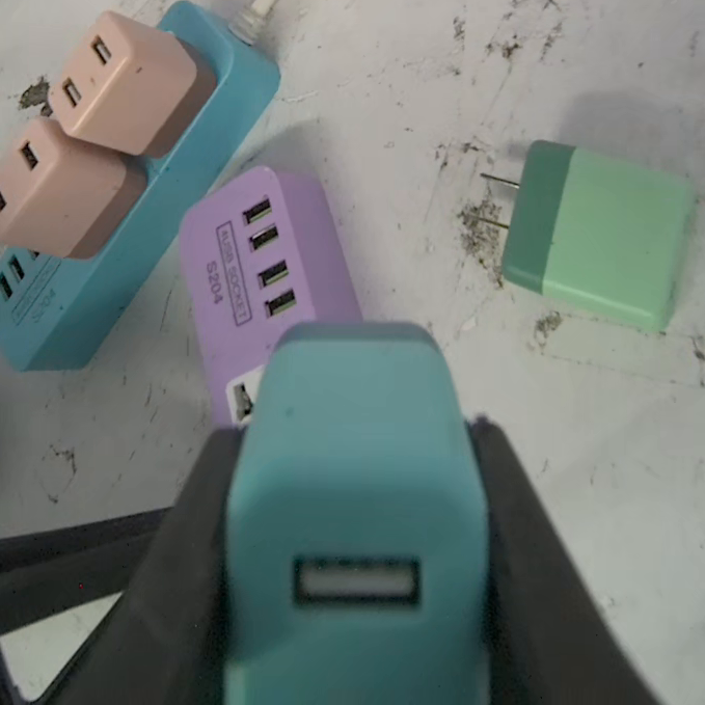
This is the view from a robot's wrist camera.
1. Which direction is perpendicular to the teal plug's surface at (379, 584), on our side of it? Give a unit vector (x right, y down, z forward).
[0.00, 0.39, -0.92]
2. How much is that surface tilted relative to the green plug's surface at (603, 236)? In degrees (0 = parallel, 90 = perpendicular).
32°
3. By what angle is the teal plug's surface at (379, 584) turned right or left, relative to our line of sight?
right by 2°
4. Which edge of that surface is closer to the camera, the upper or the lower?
the upper edge
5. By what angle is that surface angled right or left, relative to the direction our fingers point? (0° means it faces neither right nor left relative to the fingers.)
left by 1°
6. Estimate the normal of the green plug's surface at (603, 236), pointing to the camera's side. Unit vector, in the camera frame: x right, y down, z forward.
[-0.45, 0.06, -0.89]
